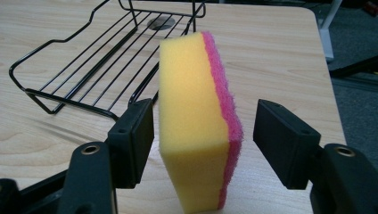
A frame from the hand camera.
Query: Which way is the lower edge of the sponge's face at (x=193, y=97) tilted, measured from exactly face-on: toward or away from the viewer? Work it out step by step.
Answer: Normal (right, down, forward): (-0.17, -0.60, -0.78)
Result: toward the viewer
